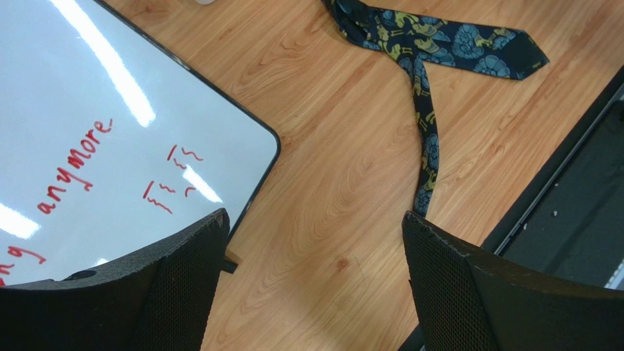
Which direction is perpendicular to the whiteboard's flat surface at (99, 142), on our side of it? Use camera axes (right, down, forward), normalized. [0.53, 0.07, -0.85]
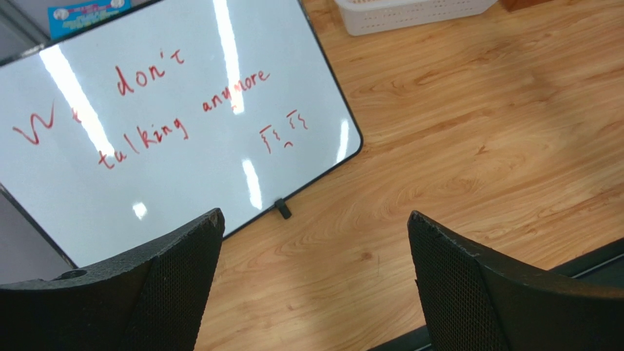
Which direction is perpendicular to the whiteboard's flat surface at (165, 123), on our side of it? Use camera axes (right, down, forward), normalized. [0.36, 0.14, -0.92]
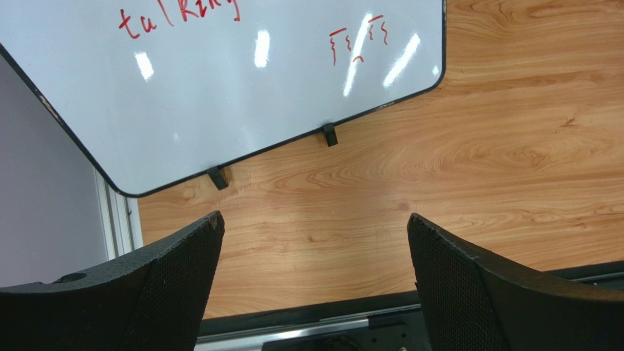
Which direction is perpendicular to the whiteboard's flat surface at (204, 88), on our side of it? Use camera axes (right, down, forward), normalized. [0.29, 0.51, -0.81]
